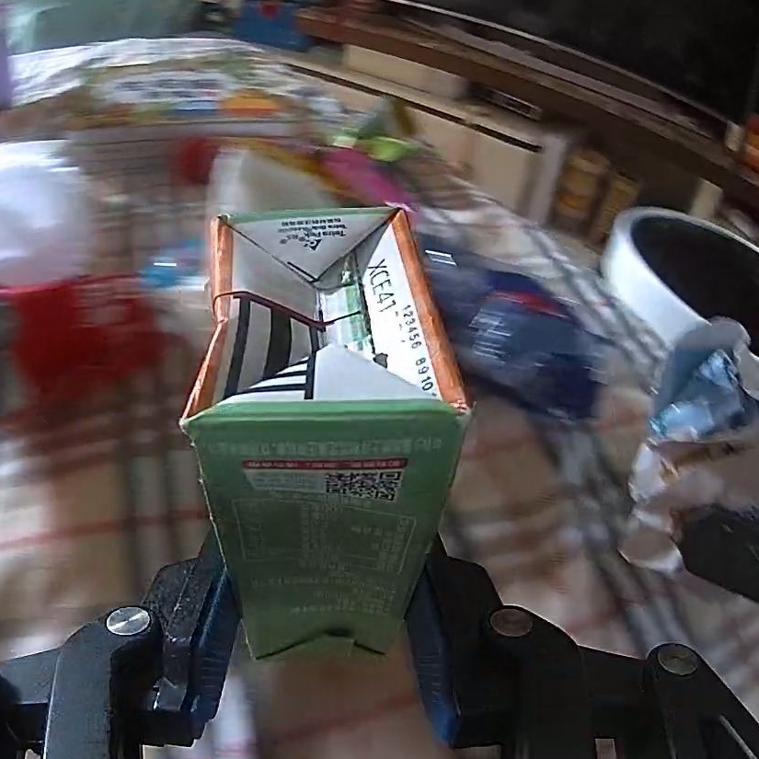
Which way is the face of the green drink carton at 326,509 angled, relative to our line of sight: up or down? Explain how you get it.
Normal (right, down, forward): [0.03, 0.69, -0.72]
Result: down

